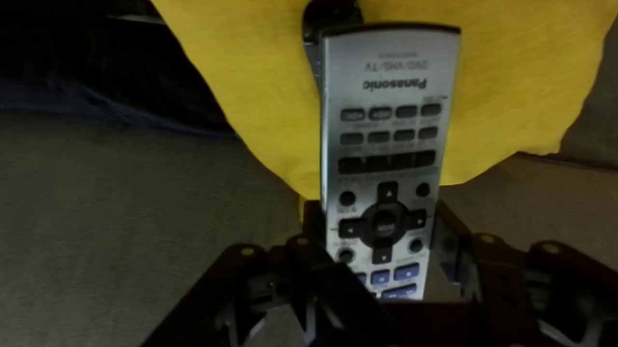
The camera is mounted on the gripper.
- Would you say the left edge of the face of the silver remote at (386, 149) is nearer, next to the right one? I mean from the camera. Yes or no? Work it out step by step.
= Normal (right, down, forward): x=0.16, y=0.37, z=-0.92
Result: yes
